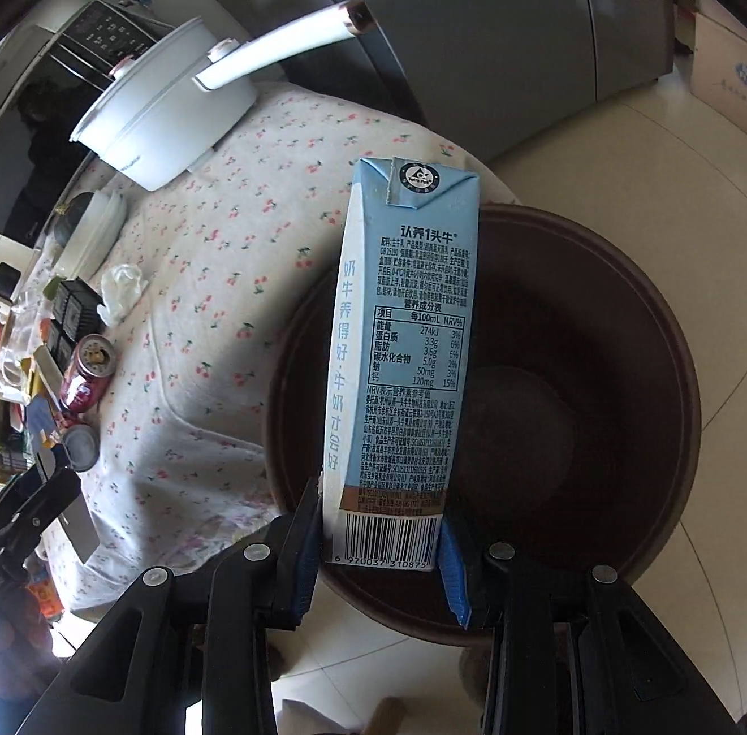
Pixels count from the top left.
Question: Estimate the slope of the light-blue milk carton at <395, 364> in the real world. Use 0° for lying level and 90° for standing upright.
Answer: 18°

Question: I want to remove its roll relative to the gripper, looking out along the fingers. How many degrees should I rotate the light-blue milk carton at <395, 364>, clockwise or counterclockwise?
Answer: turn it CCW by 6°

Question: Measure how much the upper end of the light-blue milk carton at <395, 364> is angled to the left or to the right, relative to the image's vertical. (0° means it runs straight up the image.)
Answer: right by 6°

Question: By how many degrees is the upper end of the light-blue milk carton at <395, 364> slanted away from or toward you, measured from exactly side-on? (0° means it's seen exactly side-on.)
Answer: toward by 4°

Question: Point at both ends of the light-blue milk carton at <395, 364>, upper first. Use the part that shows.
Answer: <416, 160> and <372, 568>

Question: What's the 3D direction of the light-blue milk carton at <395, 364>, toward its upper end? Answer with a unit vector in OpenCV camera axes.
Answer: (0.10, -0.99, -0.06)

